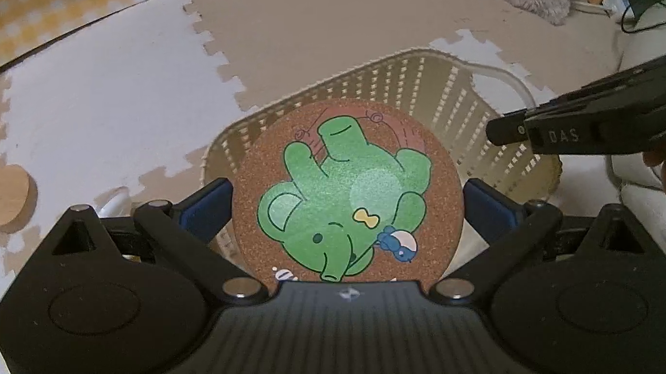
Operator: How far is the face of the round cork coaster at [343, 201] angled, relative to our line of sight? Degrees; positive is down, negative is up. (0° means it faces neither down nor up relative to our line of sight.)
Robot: -11
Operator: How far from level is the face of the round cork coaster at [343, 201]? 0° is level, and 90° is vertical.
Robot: 15°
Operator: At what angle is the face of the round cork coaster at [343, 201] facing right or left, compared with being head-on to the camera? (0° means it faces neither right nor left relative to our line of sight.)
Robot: 0°
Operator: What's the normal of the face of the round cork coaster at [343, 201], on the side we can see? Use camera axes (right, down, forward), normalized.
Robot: (-0.03, -0.23, -0.97)
